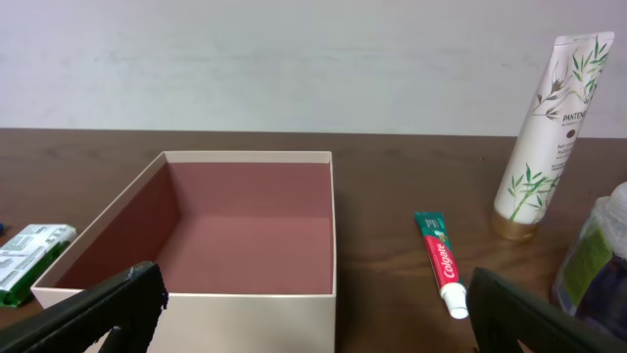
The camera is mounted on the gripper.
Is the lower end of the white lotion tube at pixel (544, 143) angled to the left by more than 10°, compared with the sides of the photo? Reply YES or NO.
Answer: YES
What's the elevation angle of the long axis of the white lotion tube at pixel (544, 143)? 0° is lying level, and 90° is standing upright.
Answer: 89°.
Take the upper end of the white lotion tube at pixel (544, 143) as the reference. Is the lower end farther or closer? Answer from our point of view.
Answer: Farther.
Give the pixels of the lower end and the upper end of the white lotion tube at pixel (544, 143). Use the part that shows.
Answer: (508, 238) and (588, 32)
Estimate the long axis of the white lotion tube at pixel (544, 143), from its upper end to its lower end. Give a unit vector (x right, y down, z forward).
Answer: [0.01, 0.86, 0.50]
